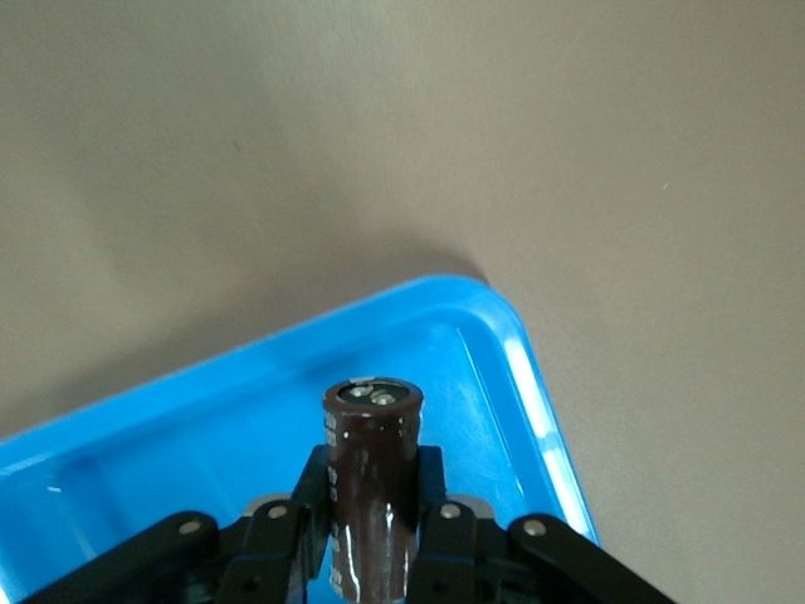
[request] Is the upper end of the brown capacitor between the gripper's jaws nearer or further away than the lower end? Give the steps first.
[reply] Ends: upper (x=373, y=378); lower (x=372, y=603)
Axis, lower to upper (right, down, forward): (0.01, -0.99, -0.11)
Result: Nearer.
